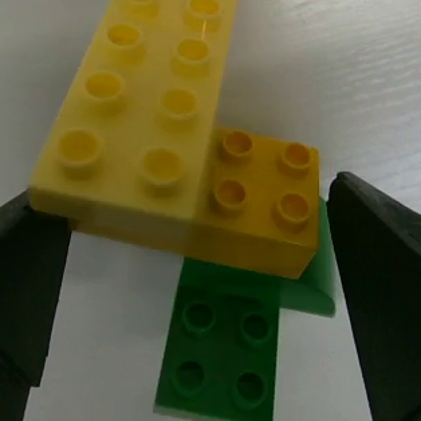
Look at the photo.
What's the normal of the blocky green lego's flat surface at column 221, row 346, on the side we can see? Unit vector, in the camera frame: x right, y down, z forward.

(0.05, -0.48, -0.88)

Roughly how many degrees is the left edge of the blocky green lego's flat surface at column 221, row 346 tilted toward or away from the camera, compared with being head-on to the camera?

Toward by 4 degrees

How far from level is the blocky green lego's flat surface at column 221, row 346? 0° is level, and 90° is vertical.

54 degrees

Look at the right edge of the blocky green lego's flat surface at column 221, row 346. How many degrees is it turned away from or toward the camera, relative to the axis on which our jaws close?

Away by 3 degrees

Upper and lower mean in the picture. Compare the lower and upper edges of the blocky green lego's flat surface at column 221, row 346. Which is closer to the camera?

Lower

